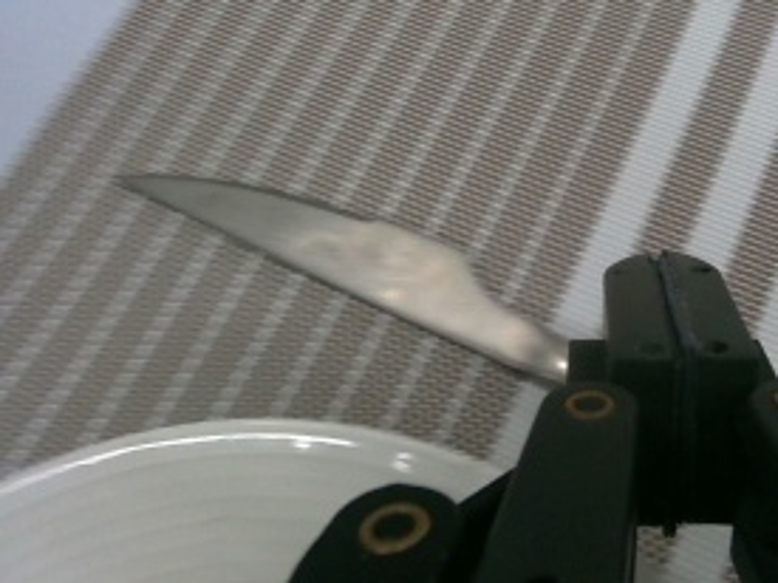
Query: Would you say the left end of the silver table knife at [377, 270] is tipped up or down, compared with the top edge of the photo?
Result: Up
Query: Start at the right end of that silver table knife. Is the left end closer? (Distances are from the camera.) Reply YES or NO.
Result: NO
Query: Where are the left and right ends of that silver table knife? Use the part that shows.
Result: [133, 162] and [574, 356]
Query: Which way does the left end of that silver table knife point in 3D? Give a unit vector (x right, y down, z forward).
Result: (-0.82, -0.39, 0.42)
